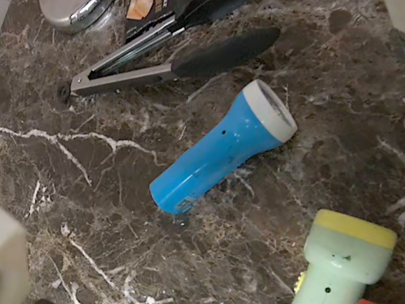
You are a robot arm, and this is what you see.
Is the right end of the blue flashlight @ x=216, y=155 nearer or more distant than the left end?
Nearer.

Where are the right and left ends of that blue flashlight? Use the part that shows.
x=280, y=100 and x=158, y=205

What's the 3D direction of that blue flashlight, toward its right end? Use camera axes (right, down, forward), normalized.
[0.70, -0.59, -0.40]

